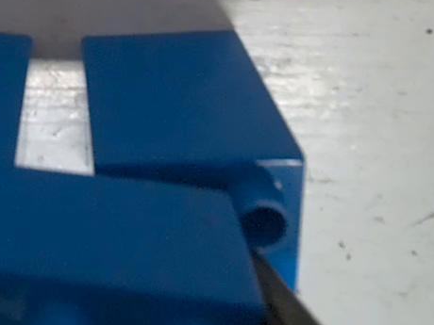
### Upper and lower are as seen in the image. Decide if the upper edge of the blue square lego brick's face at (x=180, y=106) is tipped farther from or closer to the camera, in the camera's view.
Farther

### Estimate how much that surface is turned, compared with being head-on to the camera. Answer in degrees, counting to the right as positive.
5

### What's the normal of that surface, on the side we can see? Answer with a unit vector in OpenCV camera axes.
(0.08, -0.75, -0.65)

